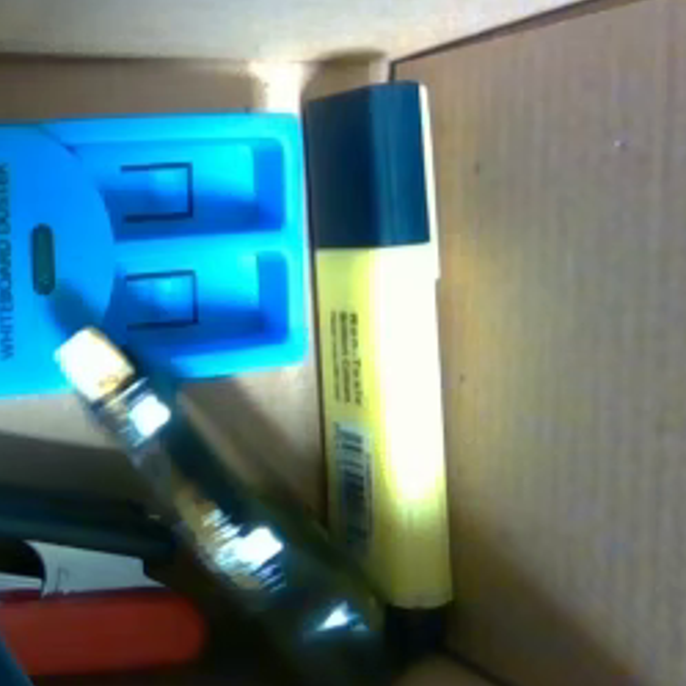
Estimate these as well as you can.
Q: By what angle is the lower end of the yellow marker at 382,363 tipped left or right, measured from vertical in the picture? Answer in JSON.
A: {"direction": "right", "degrees": 4}
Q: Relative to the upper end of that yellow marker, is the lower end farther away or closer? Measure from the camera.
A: Farther away
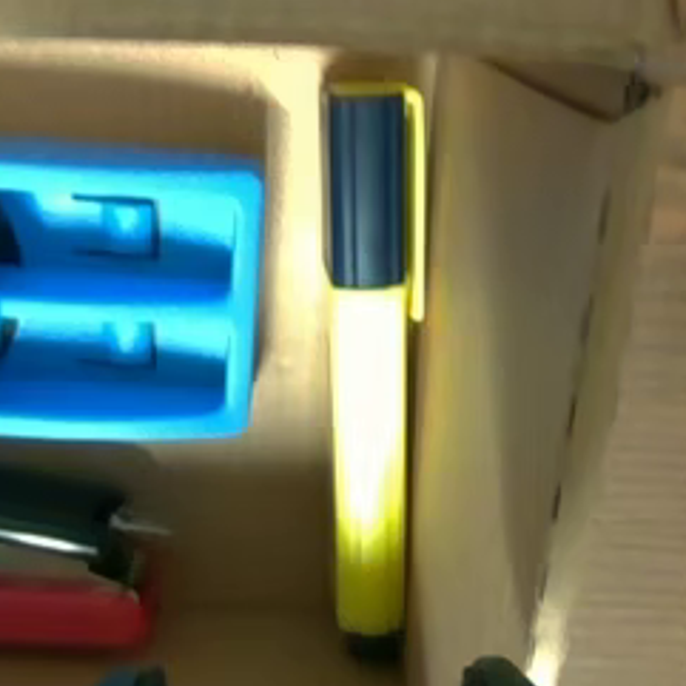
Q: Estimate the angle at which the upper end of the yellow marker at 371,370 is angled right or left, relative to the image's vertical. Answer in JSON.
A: {"direction": "right", "degrees": 1}
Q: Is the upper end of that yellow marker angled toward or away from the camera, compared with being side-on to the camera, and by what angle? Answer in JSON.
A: {"direction": "toward", "degrees": 25}
